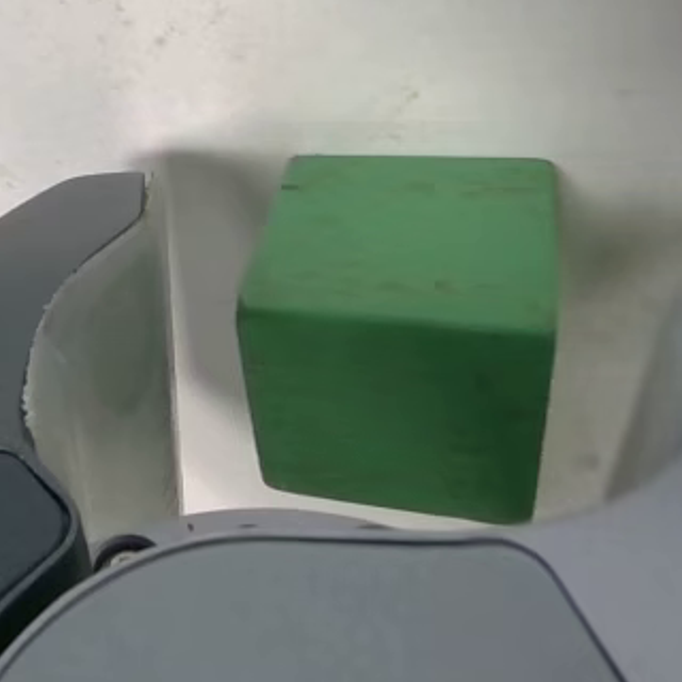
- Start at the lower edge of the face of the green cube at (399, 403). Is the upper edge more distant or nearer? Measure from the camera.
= Nearer
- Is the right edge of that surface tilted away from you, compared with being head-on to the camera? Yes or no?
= No
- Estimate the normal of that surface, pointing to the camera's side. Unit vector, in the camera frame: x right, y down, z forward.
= (-0.16, 0.61, -0.77)
